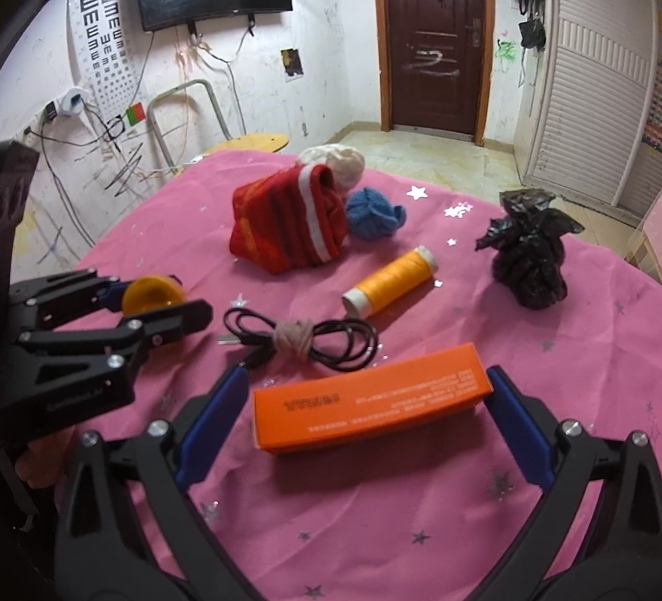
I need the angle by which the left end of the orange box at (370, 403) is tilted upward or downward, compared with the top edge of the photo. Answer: 13 degrees down
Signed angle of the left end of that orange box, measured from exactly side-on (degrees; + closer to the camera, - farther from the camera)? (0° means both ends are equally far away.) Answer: 3
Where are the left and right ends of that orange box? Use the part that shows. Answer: (252, 424) and (486, 369)
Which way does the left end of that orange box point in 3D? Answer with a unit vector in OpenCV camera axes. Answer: x=-0.98, y=0.21, z=0.00
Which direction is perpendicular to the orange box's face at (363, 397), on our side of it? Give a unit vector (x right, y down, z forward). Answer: x=-0.13, y=-0.59, z=-0.79
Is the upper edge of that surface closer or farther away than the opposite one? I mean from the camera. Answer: farther away
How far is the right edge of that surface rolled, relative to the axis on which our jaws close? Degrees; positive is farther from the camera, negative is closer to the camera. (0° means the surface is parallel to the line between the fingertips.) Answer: -2
